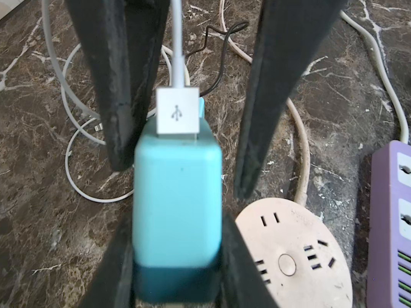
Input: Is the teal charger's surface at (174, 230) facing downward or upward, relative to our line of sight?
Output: Down.
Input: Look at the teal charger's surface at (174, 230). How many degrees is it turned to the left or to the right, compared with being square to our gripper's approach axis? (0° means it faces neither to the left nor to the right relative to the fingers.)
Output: 1 deg right.
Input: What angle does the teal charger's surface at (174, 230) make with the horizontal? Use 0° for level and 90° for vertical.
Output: 41 deg.
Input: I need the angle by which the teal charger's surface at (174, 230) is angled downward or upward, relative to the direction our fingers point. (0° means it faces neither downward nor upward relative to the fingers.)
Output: 24 deg up.
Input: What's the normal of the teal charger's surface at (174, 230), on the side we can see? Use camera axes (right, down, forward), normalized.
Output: (0.13, 0.30, -0.95)
